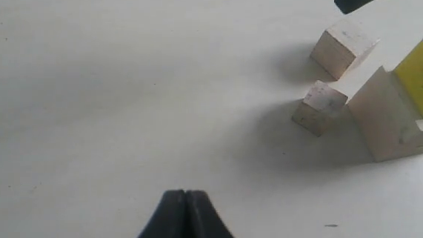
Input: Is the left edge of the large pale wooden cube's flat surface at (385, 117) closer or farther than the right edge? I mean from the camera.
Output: Farther
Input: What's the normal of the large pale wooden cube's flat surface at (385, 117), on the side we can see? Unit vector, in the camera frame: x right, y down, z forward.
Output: (-0.96, 0.16, -0.24)
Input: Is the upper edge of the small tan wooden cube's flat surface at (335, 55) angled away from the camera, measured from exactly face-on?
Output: No
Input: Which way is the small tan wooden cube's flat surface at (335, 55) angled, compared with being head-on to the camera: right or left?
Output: Left
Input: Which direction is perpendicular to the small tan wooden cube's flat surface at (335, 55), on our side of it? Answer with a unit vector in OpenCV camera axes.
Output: (-0.76, 0.49, -0.42)
